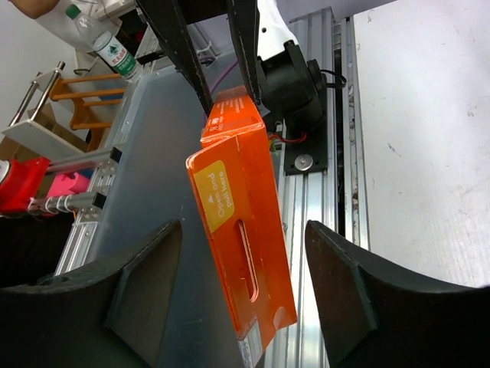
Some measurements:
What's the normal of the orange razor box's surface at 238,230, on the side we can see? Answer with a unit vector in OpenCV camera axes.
x=0.78, y=0.05, z=-0.62
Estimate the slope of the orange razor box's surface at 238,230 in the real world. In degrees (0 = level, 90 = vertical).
84 degrees
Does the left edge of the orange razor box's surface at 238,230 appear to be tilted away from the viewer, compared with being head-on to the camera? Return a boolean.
False
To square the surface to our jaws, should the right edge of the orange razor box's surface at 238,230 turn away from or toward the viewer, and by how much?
Turn it 51 degrees toward the viewer
